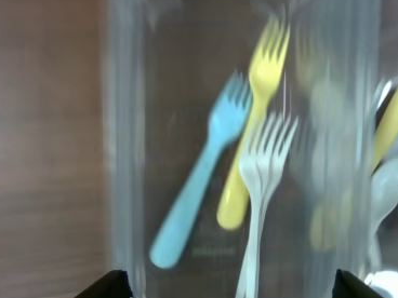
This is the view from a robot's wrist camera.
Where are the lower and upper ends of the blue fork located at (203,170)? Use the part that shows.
(157,266) and (248,77)
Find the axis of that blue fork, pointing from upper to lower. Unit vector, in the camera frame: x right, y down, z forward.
(-0.43, 0.90, 0.01)
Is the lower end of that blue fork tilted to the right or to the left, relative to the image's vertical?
To the left.
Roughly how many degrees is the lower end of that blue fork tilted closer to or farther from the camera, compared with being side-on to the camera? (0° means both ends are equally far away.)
4° farther from the camera.
